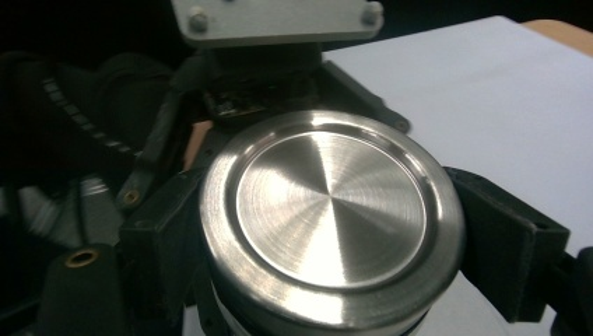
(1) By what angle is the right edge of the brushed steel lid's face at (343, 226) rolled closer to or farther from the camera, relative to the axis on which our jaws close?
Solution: Farther from the camera by 3 degrees
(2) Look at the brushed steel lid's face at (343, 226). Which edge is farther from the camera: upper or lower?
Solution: The upper edge
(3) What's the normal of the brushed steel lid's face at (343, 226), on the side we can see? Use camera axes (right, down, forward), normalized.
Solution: x=0.06, y=-0.62, z=-0.78
